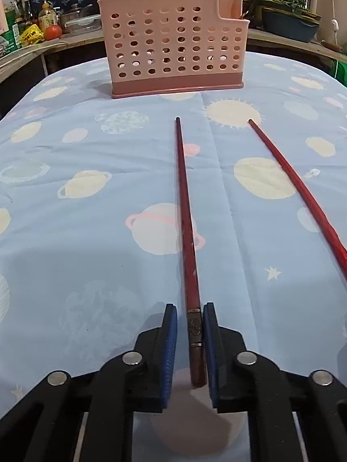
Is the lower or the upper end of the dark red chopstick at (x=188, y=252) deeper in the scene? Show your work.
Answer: Ends: lower (x=200, y=386); upper (x=177, y=117)
Axis, upper to lower (right, down, forward): (0.04, 0.80, -0.59)
Result: The upper end
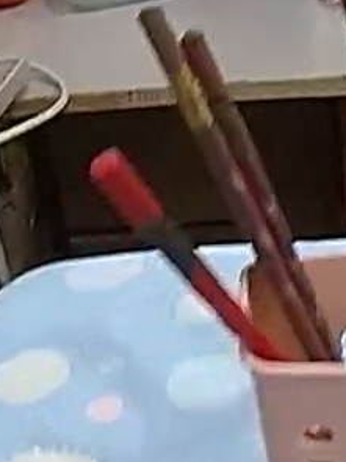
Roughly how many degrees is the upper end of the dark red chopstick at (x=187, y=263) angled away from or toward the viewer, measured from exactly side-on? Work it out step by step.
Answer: Ends: upper (x=95, y=156); lower (x=280, y=369)
Axis, lower to upper (right, down, forward): (-0.51, -0.59, -0.62)
Result: Toward the viewer by 42 degrees
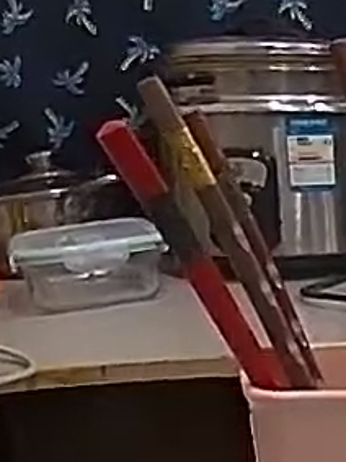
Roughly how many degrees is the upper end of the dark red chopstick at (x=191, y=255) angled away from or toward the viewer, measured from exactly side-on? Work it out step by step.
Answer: Ends: upper (x=106, y=122); lower (x=270, y=392)
Axis, lower to upper (right, down, forward): (-0.47, -0.82, -0.32)
Result: Toward the viewer by 21 degrees
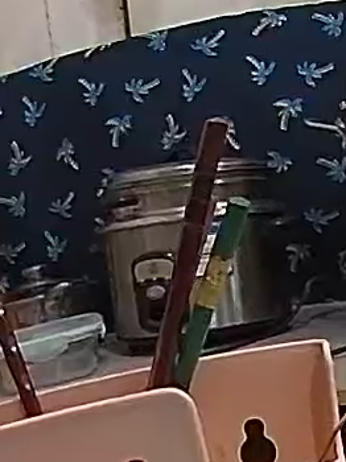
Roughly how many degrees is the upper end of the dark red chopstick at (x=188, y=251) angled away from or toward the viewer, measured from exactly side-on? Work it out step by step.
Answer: Ends: upper (x=220, y=117); lower (x=161, y=388)
Axis, lower to upper (right, down, forward): (0.17, -0.98, -0.04)
Result: Toward the viewer by 4 degrees
